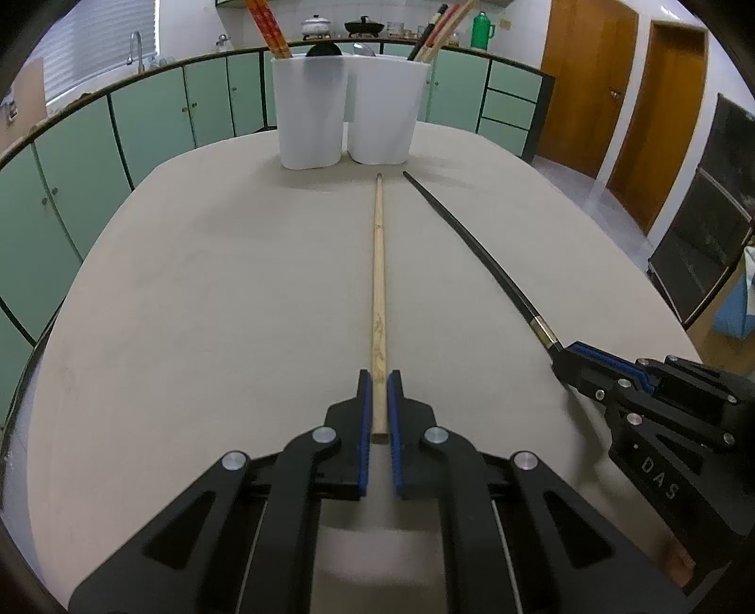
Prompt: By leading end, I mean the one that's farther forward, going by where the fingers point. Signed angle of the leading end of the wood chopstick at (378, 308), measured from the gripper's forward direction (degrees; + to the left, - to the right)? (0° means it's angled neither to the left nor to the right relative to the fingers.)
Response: 0

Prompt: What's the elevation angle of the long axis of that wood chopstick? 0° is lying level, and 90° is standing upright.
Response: 0°

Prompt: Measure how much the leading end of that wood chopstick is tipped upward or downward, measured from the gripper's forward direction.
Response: Up by 35°

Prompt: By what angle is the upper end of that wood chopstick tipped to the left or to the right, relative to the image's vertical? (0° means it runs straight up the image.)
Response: 0°

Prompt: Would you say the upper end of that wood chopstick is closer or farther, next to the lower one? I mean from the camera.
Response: Farther

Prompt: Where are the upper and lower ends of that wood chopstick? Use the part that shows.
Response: (378, 174) and (379, 443)

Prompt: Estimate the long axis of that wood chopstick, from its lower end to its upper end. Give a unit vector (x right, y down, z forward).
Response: [0.00, -0.77, 0.64]

